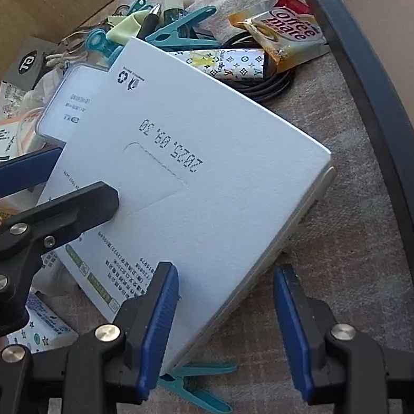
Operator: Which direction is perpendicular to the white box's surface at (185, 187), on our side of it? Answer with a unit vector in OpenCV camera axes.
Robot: x=-0.44, y=-0.08, z=-0.90
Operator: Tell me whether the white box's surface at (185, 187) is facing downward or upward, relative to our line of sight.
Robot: up
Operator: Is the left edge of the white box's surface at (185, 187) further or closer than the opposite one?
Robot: further
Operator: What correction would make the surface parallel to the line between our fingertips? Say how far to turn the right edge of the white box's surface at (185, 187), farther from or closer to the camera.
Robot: turn it 23° farther from the camera
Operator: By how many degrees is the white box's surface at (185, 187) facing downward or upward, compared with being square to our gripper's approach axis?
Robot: 23° up
